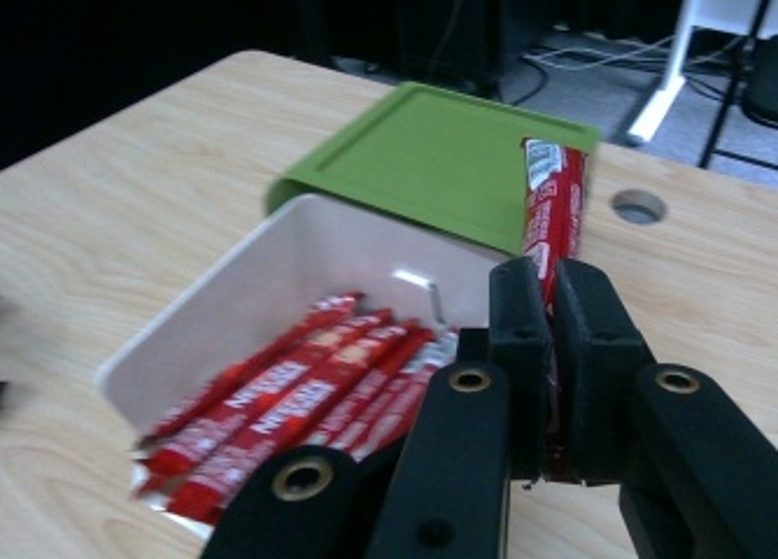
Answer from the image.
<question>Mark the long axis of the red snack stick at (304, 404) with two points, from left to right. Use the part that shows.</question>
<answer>(170, 513) and (412, 318)</answer>
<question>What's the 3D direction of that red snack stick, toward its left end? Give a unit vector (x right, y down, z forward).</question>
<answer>(-0.63, 0.43, -0.64)</answer>
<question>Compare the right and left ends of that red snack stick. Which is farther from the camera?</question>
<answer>Right</answer>
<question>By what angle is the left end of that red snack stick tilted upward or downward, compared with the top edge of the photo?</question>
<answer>39° down</answer>
